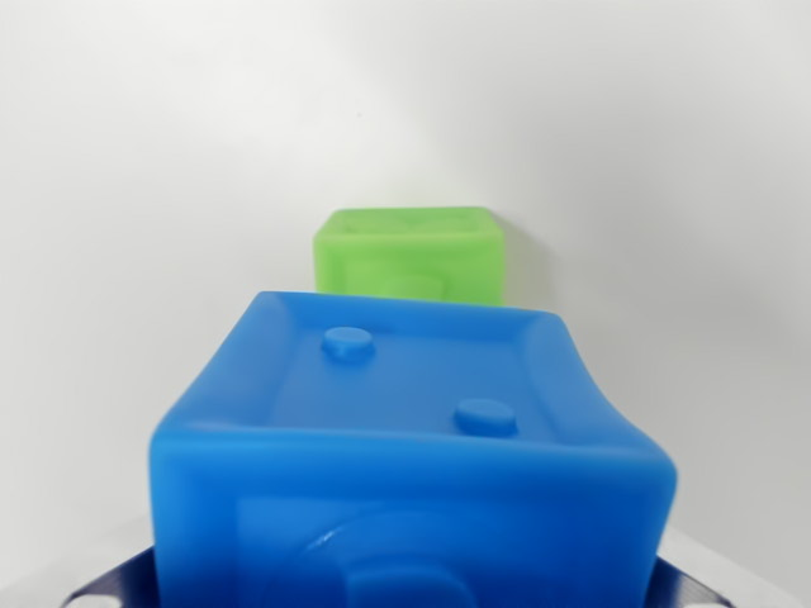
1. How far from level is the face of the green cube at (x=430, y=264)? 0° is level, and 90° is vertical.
3°
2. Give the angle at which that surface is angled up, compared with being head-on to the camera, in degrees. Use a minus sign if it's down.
-13
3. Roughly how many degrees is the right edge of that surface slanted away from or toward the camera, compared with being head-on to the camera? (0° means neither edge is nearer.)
2° toward
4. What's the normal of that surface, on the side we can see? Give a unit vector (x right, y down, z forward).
x=-0.08, y=0.28, z=-0.96
